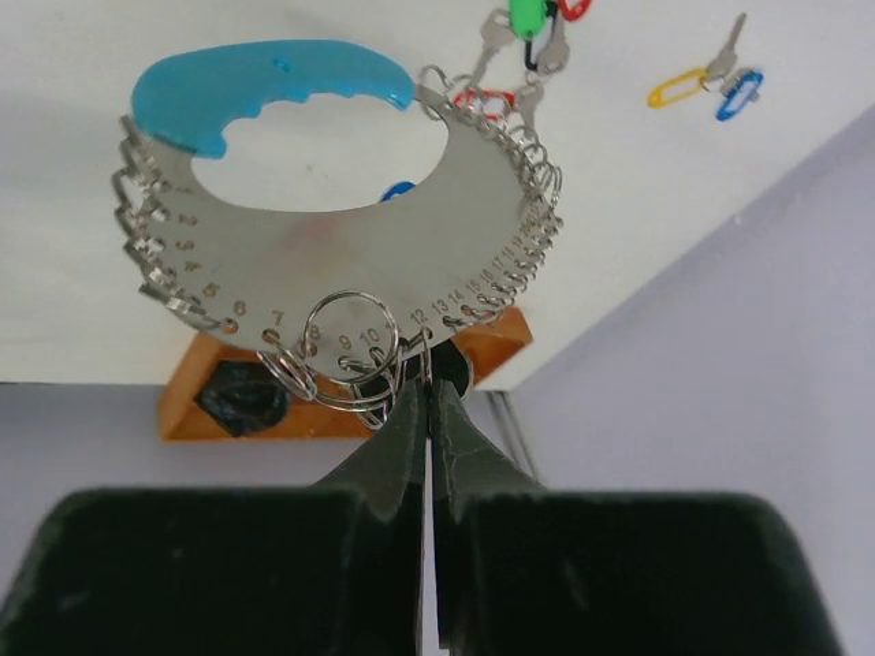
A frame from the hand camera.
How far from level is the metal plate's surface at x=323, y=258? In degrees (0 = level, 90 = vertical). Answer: 85 degrees
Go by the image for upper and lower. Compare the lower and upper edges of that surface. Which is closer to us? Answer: lower
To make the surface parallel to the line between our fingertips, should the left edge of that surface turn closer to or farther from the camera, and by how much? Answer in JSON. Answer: {"turn": "farther", "degrees": 27}
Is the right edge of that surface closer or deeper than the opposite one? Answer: deeper
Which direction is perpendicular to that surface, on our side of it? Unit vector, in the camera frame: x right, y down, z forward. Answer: [0.46, -0.50, -0.74]
